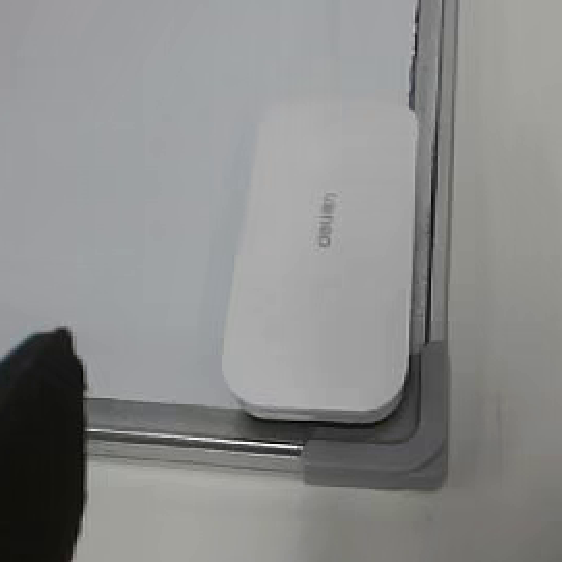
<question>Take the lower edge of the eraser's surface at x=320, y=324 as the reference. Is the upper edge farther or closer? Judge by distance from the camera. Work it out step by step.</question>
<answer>Normal (right, down, forward): x=-0.16, y=-0.65, z=-0.75
Result: farther</answer>
